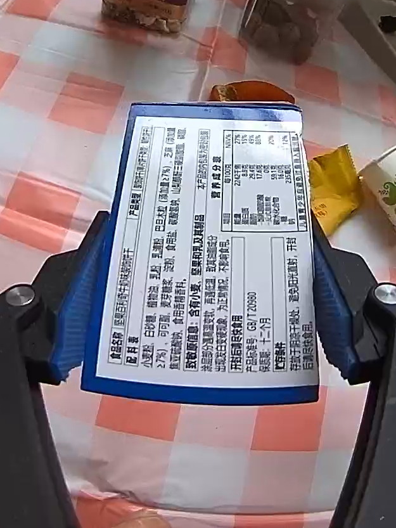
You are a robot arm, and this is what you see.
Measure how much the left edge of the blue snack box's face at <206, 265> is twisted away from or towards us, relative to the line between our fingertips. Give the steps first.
Normal (right, down, forward): (-0.02, -0.26, -0.96)
Line between the fingertips: (1.00, 0.00, 0.00)
Result: 1° away
